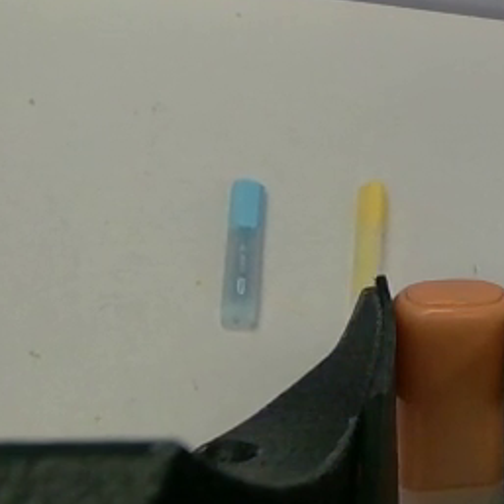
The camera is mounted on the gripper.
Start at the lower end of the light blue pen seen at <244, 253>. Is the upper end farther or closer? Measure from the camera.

farther

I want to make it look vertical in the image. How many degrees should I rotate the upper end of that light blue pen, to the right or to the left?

turn it 4 deg left

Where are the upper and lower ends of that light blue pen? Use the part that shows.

<249, 179> and <238, 328>

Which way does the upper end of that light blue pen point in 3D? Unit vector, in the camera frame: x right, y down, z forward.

x=0.06, y=-0.90, z=0.44

